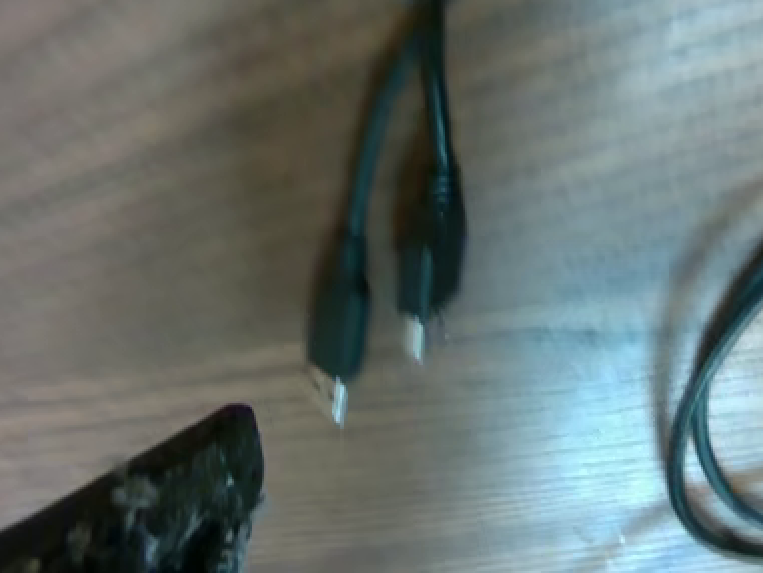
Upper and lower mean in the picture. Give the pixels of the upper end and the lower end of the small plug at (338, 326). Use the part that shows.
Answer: (350, 234) and (326, 423)
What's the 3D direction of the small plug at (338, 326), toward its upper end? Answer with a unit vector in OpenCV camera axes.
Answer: x=0.12, y=-0.83, z=-0.55
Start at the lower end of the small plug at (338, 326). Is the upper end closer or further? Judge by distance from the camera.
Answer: closer
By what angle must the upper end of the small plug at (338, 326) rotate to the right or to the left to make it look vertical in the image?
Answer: turn it left by 7°
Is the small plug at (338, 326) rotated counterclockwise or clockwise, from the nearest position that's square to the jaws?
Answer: CW
